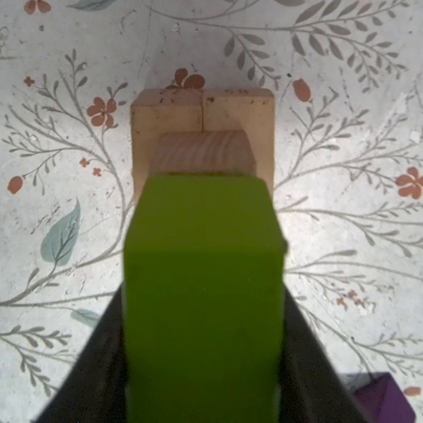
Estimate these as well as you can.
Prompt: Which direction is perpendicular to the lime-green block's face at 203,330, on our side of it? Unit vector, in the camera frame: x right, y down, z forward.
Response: (0.01, 0.46, -0.89)

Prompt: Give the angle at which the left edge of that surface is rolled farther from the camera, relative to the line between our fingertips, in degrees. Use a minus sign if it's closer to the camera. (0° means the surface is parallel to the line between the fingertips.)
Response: 1

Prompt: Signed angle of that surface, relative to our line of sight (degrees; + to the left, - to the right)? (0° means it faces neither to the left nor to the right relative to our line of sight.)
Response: 1

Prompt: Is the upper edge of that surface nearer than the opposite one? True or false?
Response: True

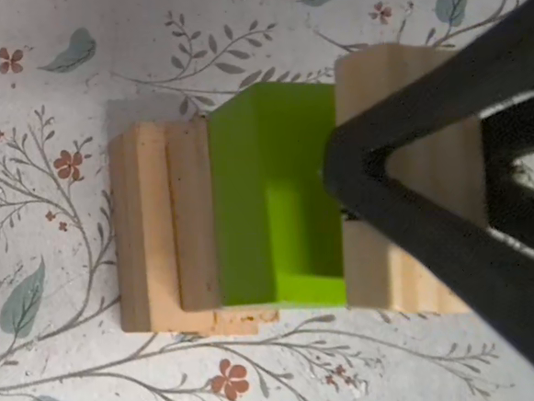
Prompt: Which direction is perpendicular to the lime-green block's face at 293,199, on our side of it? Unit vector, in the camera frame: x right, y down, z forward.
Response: (0.49, -0.21, -0.84)

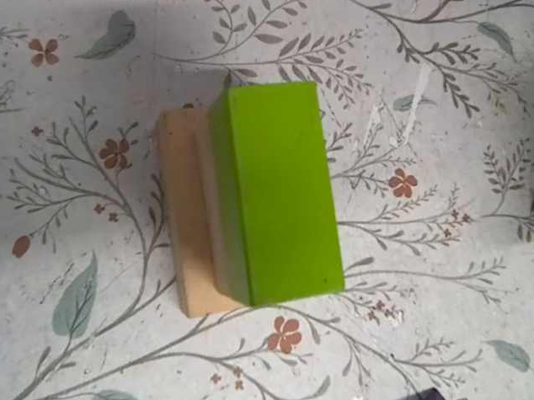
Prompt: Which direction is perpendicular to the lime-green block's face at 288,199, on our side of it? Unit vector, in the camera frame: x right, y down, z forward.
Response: (0.25, -0.08, -0.96)

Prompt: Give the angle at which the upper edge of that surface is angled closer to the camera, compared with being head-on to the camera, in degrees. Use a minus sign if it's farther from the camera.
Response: -5

